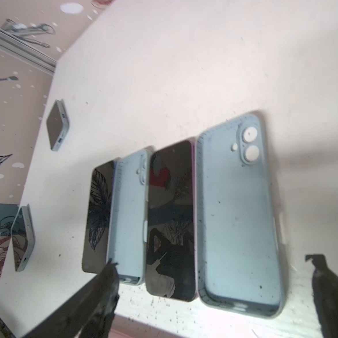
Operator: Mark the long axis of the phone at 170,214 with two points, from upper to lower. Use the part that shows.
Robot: 169,139 and 170,303
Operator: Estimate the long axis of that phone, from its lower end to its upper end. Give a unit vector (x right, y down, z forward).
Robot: x=0.00, y=-0.96, z=0.27
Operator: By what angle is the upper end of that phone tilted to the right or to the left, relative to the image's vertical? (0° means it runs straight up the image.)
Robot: 0°.
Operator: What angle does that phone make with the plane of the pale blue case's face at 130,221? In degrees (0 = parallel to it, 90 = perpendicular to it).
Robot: 1°.
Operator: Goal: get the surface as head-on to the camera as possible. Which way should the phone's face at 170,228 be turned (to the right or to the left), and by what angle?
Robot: Turn it 46° right.
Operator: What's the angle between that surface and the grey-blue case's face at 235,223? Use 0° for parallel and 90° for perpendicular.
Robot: 2°.
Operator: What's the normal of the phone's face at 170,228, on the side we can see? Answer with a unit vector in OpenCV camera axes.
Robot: x=-0.73, y=-0.19, z=-0.66
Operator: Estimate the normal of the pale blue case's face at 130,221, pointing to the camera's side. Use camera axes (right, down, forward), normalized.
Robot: x=-0.72, y=-0.21, z=-0.66
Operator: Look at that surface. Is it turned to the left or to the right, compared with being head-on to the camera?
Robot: Left.
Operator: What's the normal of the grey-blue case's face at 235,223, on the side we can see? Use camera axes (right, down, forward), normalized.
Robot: x=-0.72, y=-0.21, z=-0.66
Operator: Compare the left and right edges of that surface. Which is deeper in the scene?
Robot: Left.
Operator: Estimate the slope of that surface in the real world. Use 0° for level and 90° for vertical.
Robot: 0°.
